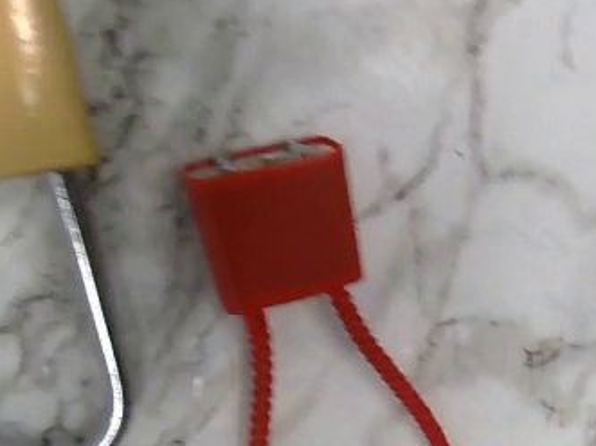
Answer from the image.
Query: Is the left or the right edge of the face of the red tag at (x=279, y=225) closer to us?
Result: left
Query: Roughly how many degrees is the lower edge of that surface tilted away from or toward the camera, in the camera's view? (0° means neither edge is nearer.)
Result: 13° away
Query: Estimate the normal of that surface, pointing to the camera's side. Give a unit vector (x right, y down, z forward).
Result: (0.24, 0.21, -0.95)
